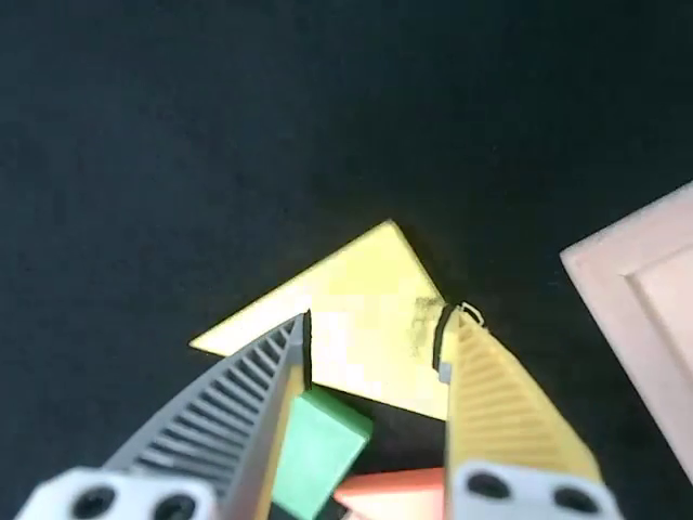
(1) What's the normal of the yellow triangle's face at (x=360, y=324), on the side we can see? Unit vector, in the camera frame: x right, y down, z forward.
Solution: [-0.19, 0.13, -0.97]
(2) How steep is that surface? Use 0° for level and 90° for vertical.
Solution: 1 degree
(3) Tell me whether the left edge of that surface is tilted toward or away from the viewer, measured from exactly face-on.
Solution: away
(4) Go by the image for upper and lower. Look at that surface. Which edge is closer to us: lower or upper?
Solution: upper
